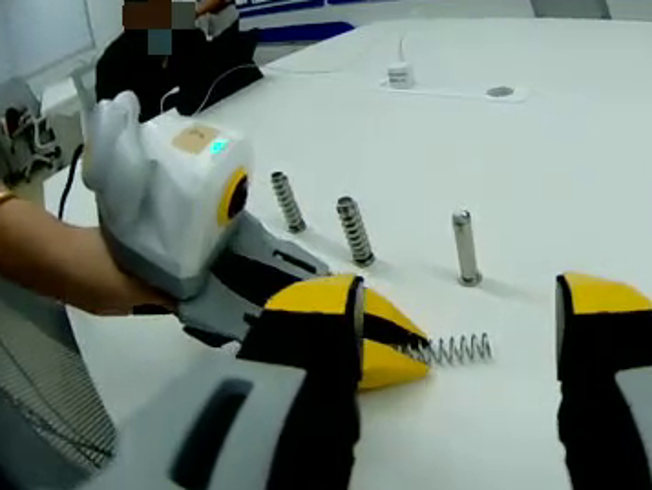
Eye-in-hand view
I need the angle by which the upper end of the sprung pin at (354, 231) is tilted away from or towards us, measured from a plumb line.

0°

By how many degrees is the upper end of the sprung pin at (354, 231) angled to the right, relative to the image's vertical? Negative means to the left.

-19

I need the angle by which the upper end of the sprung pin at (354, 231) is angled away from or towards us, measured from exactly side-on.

38° towards

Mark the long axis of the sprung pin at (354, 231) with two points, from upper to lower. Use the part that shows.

(343, 196) and (367, 266)

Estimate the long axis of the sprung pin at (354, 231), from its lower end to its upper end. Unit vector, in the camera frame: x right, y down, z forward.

[-0.29, -0.73, -0.62]

